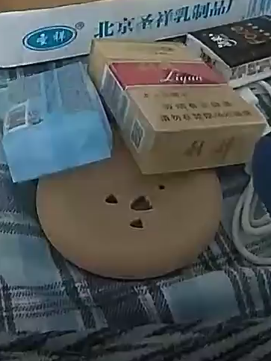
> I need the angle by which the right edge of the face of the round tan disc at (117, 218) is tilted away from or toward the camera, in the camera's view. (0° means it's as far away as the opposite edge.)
Away by 4°
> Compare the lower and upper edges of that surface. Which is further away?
Upper
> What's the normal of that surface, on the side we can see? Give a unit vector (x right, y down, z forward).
(0.08, -0.59, -0.80)
